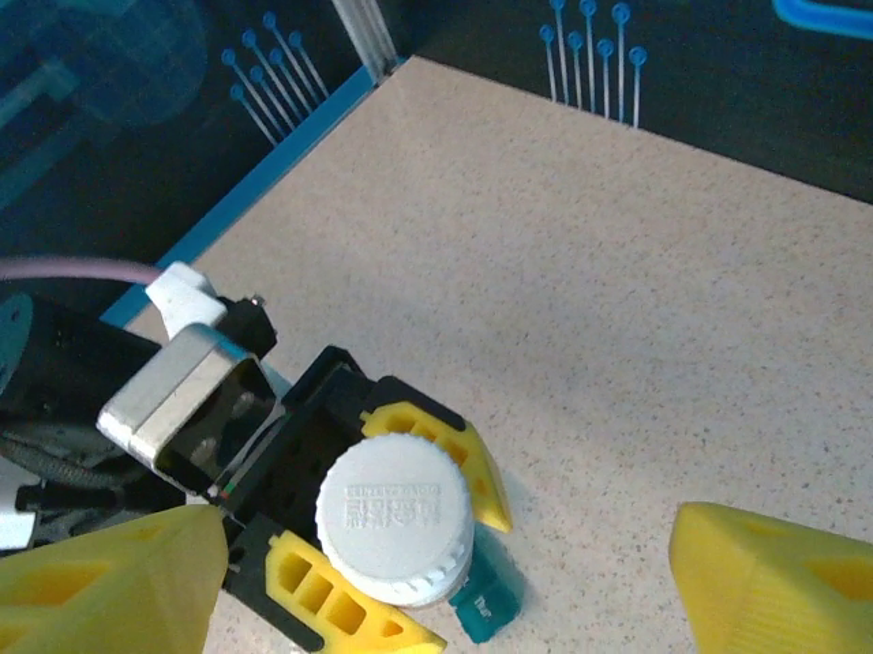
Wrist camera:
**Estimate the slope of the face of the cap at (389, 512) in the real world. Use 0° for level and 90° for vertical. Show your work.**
Normal (right, down, forward): x=-0.03, y=-0.52, z=-0.86
Up: x=-0.31, y=-0.48, z=-0.82
Result: 16°.

